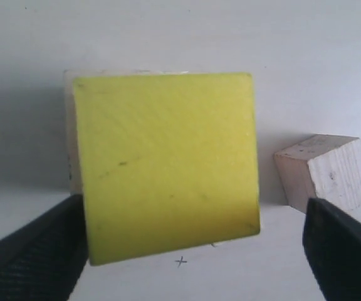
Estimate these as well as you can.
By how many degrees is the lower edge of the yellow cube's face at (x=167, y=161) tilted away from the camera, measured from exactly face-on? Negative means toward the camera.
8
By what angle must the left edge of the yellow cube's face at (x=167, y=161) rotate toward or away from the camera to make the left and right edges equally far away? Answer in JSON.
{"turn": "away", "degrees": 9}
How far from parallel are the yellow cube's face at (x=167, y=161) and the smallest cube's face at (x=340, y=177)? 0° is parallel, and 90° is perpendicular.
0 degrees
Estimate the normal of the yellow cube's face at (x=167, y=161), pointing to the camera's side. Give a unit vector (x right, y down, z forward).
(0.19, 0.10, -0.98)
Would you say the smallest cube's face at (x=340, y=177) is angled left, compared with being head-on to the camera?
no
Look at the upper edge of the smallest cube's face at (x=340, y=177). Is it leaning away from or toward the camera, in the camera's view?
toward
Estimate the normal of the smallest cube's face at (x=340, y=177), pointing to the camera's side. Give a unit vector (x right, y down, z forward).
(0.19, 0.09, -0.98)
